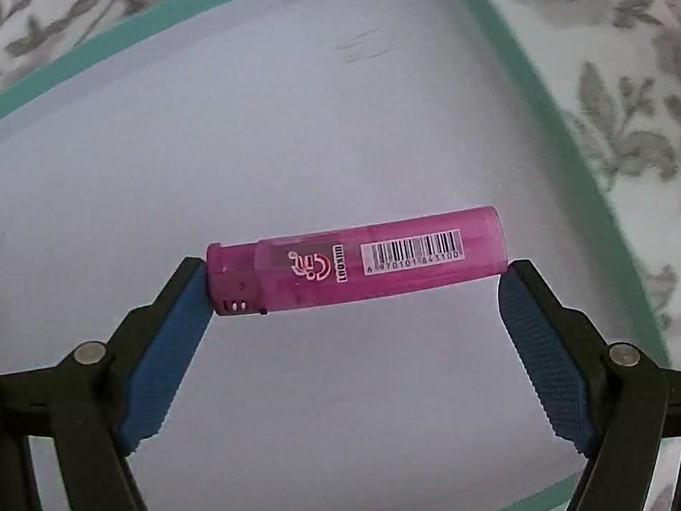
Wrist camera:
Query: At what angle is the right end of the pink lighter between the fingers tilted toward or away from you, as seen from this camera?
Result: 1 deg toward me
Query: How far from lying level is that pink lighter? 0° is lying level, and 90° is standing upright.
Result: 3 deg
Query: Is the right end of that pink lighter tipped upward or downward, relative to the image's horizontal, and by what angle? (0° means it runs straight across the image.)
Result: 8 deg upward
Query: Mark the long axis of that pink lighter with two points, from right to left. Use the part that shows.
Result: (505, 239) and (206, 281)
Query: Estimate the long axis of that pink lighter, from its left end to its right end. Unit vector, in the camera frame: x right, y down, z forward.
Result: (0.99, -0.14, -0.05)
